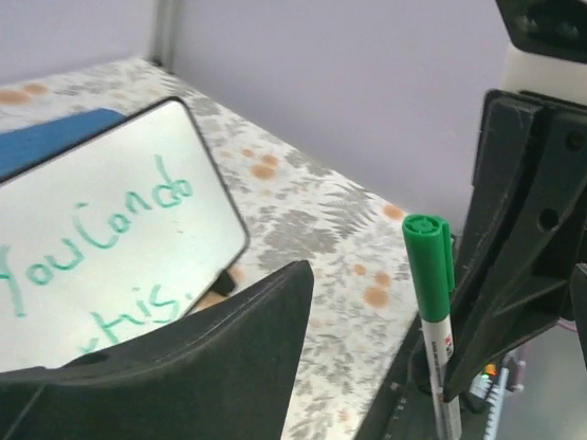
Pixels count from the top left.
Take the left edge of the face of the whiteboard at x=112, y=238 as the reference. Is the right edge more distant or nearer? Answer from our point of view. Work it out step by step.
Normal (right, down, forward): (0.83, -0.03, -0.55)
Result: more distant

